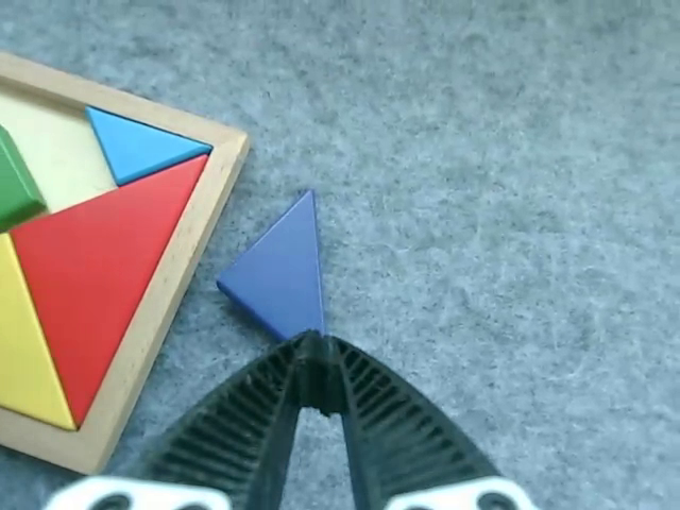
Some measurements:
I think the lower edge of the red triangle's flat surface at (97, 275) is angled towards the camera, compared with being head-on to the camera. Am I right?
yes
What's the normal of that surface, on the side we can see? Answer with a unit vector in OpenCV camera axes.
[0.06, -0.29, -0.95]
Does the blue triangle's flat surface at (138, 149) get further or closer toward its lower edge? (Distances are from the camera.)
closer
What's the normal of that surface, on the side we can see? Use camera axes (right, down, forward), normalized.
[0.05, -0.33, -0.94]
